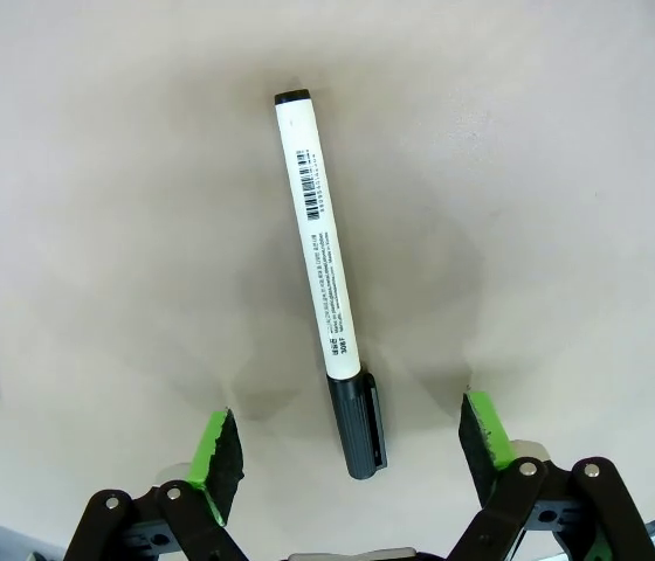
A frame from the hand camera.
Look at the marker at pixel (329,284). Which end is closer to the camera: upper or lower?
Upper.
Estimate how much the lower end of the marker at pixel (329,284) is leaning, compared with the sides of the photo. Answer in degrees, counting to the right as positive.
11
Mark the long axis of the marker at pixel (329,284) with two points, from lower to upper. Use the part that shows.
(367,478) and (290,91)
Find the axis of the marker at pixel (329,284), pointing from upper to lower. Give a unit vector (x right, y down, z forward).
x=0.19, y=0.92, z=0.33
